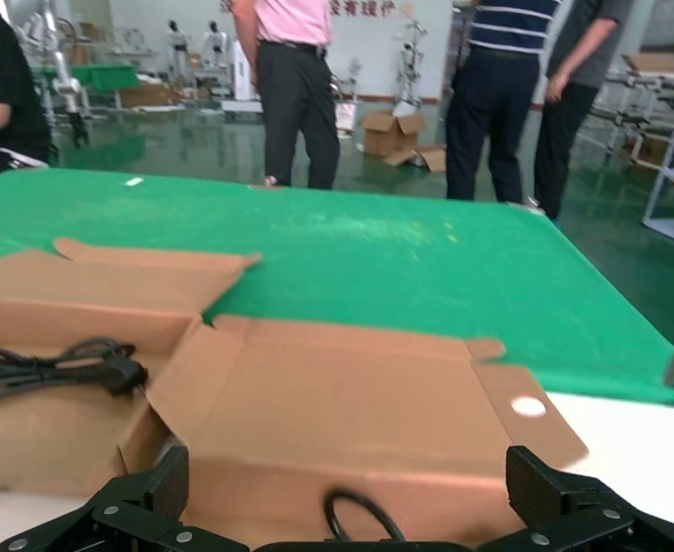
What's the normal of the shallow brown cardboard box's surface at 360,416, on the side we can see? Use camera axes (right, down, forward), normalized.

(0.07, -0.94, -0.34)

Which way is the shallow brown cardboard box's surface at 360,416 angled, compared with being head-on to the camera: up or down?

Up.

